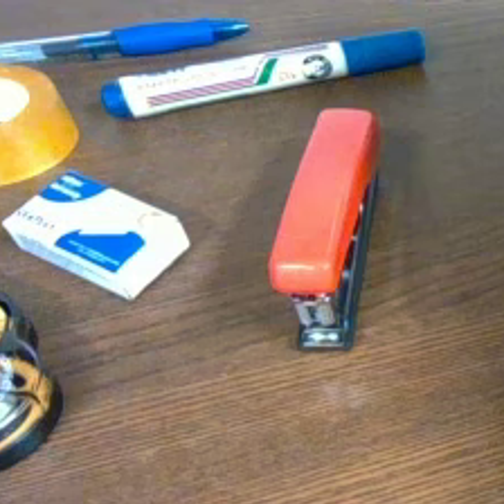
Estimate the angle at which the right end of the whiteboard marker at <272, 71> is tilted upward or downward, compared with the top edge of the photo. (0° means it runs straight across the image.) Up by 10 deg
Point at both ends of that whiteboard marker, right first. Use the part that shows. <425, 43> and <103, 102>
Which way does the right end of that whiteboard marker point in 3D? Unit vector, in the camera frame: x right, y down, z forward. x=0.95, y=-0.31, z=0.02
